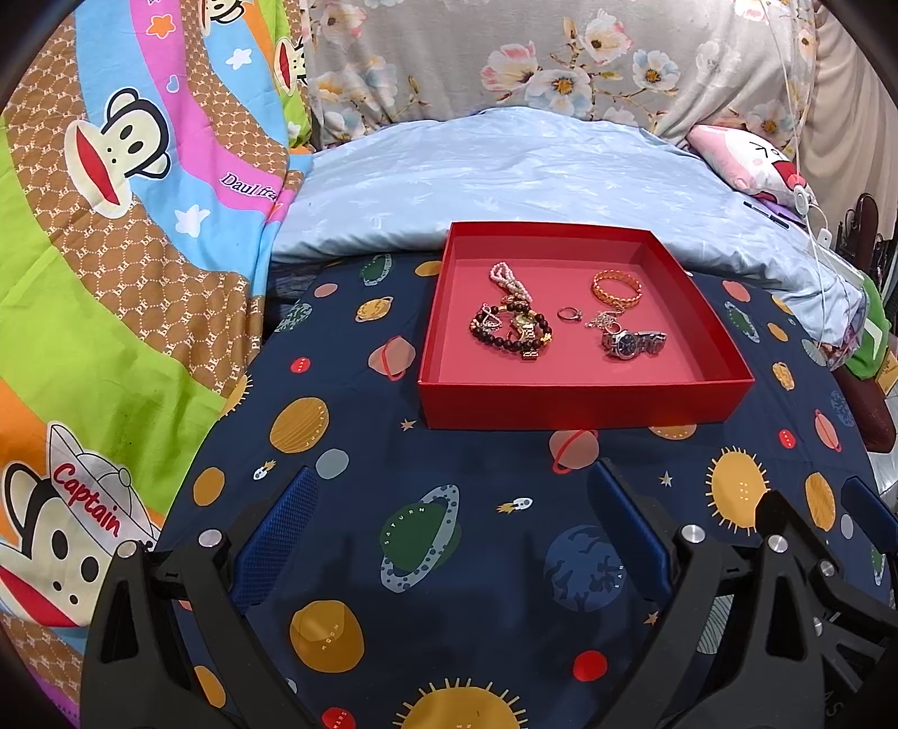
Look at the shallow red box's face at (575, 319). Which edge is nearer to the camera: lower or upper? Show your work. Normal (right, down, forward): x=-0.08, y=-0.68, z=-0.73
Result: The lower edge.
